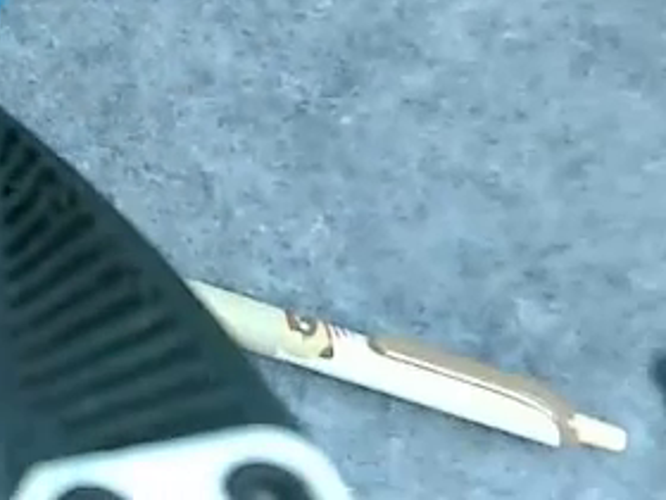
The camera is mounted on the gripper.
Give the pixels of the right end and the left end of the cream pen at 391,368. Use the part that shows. 627,439 and 187,303
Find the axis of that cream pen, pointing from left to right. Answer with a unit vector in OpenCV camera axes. x=0.90, y=0.24, z=0.35
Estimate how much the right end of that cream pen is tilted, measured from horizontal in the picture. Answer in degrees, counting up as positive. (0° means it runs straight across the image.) -17
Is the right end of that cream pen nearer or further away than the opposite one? further away
